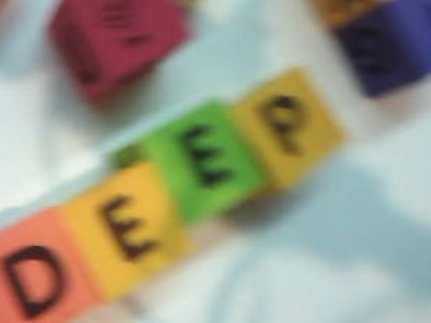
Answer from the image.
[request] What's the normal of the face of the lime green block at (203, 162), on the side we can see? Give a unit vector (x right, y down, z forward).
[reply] [0.43, -0.12, -0.90]
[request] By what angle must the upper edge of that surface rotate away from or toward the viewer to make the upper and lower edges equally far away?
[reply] Turn it 7° toward the viewer.
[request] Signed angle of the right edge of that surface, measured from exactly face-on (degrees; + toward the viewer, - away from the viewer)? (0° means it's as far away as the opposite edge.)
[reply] -24
